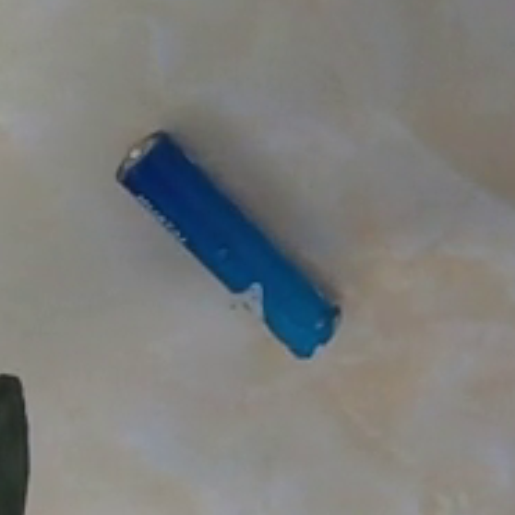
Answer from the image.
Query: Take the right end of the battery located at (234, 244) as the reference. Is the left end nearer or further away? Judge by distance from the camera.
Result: nearer
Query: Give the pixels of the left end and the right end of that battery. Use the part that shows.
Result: (134, 150) and (333, 336)
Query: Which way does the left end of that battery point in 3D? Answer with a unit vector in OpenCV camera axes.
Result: x=-0.69, y=-0.65, z=-0.30
